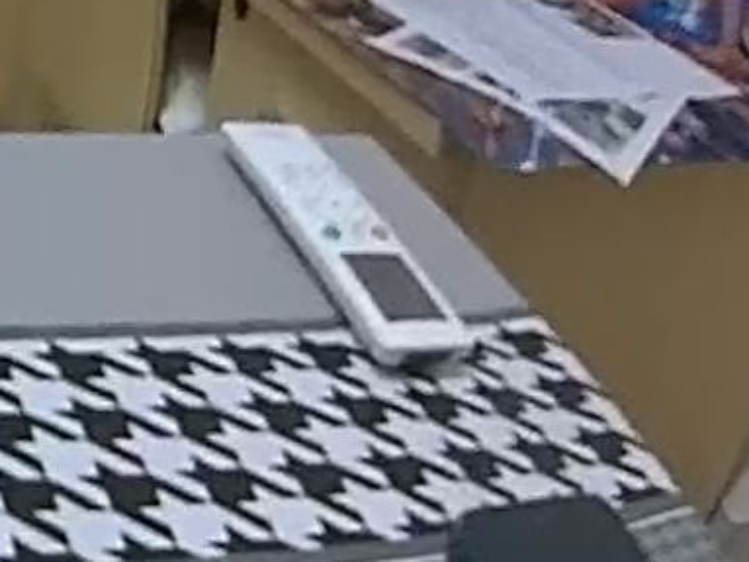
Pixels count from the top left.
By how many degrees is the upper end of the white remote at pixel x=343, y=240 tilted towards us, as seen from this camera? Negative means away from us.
-48

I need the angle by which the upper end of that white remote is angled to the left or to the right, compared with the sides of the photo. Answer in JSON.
{"direction": "left", "degrees": 39}

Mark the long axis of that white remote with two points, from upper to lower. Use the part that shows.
x=235, y=111 and x=444, y=373

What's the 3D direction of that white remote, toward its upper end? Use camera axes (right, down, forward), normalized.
(-0.47, -0.54, 0.70)

